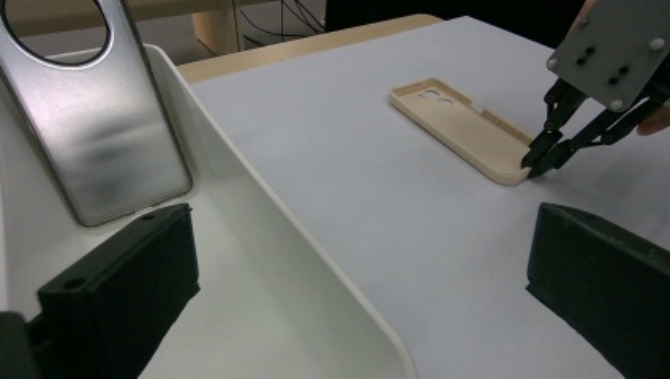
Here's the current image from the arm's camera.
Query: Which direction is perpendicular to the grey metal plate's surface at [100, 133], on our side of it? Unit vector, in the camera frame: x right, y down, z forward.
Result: (0.54, 0.17, -0.82)
